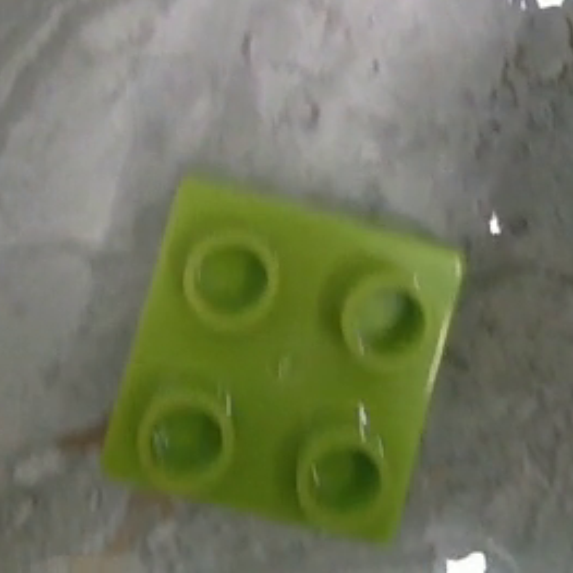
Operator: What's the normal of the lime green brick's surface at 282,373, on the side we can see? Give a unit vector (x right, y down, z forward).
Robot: (0.04, 0.27, -0.96)
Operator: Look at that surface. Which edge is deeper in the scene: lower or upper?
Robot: Lower.
